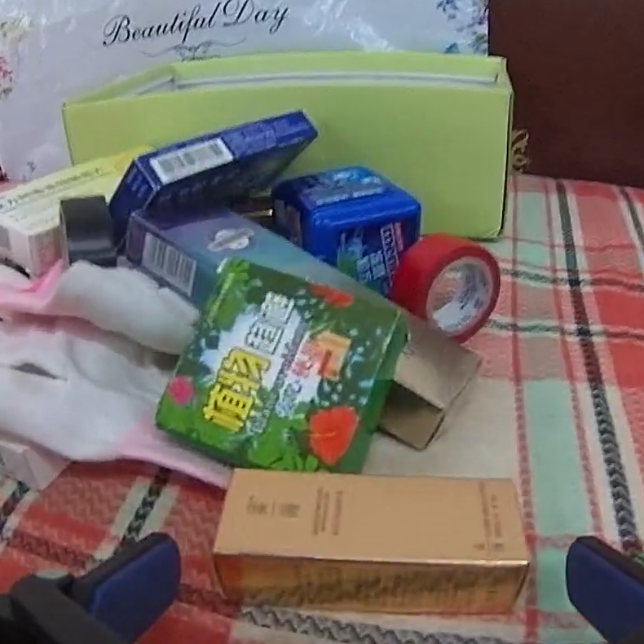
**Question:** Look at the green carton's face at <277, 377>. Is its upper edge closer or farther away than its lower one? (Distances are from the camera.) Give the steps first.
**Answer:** Normal (right, down, forward): [-0.11, -0.34, -0.93]
Result: Farther away

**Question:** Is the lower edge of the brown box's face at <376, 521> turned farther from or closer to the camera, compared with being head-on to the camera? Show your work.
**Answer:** Normal (right, down, forward): [-0.03, -0.84, -0.54]
Result: Closer to the camera

